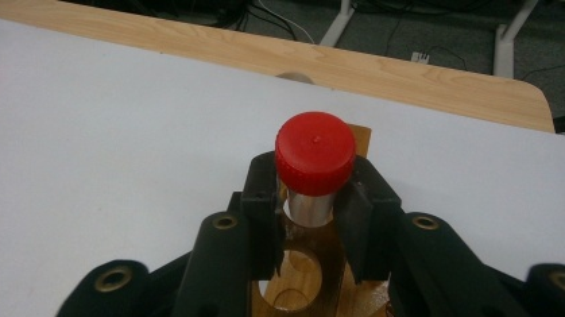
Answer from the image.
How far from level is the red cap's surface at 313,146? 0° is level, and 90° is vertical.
4°
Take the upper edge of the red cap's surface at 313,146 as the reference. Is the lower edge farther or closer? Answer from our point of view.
closer
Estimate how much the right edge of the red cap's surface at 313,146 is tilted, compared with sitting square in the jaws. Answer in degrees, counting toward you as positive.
2
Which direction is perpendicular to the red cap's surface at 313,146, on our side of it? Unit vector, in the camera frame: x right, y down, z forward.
x=-0.01, y=-0.54, z=-0.84
